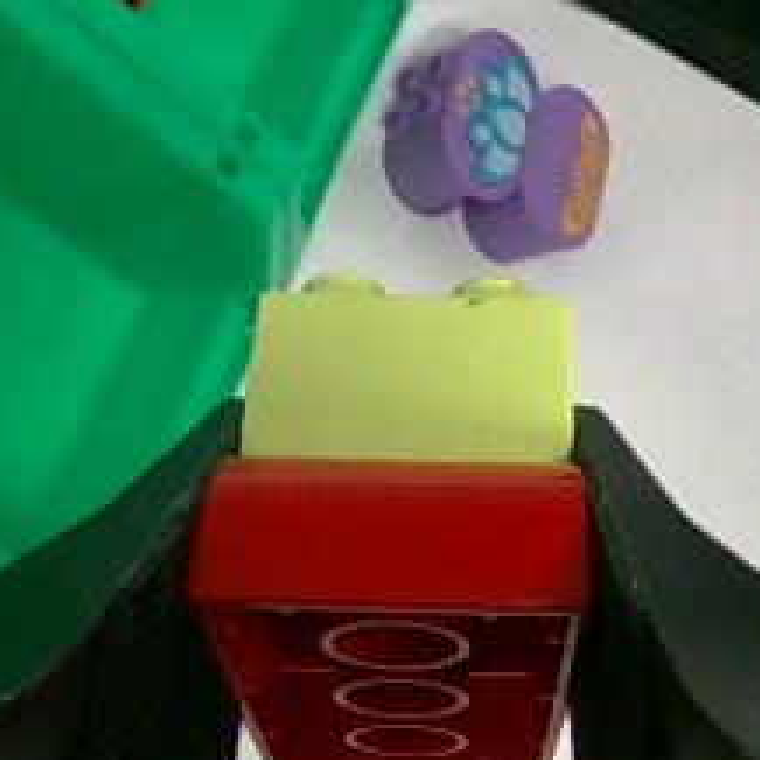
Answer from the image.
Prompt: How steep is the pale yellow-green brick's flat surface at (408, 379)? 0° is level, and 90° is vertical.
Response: 45 degrees

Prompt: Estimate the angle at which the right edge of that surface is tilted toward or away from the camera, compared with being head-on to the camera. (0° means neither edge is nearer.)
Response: Toward by 2 degrees

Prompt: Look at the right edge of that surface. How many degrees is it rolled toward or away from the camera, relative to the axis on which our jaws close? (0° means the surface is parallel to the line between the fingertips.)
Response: Away by 1 degree

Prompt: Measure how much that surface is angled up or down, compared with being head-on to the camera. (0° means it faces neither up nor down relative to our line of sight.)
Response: Up by 25 degrees

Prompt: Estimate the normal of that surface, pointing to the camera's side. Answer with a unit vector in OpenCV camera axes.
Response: [-0.04, -0.42, -0.91]

